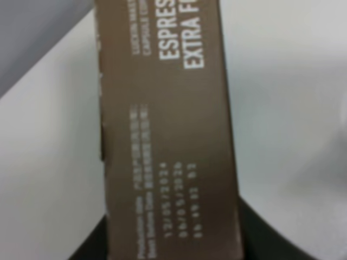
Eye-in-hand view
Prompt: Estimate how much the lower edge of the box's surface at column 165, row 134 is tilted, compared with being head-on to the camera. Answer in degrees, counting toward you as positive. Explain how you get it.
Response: Normal (right, down, forward): (0.01, -0.08, -1.00)
Result: 4

